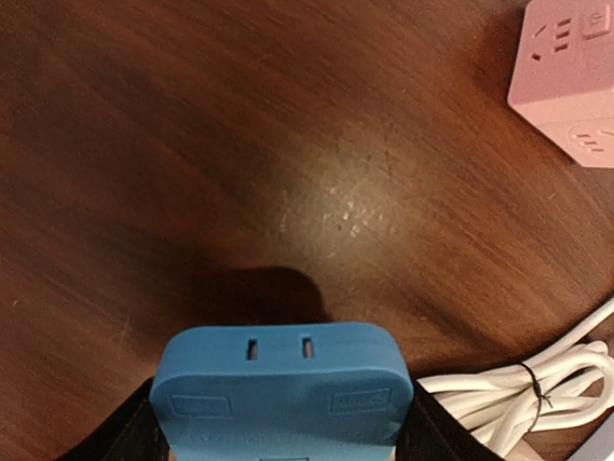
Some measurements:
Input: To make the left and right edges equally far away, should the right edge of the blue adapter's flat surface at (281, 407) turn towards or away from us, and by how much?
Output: turn it 3 degrees towards us
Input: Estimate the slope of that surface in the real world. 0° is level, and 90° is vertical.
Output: 12 degrees
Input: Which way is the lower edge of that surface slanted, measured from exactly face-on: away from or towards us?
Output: away from us
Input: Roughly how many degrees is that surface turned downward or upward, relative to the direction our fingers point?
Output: 7 degrees upward
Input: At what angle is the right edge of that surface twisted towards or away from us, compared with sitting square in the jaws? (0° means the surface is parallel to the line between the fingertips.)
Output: 2 degrees away from us
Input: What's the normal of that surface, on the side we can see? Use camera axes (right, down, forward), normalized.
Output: x=0.10, y=0.34, z=-0.93
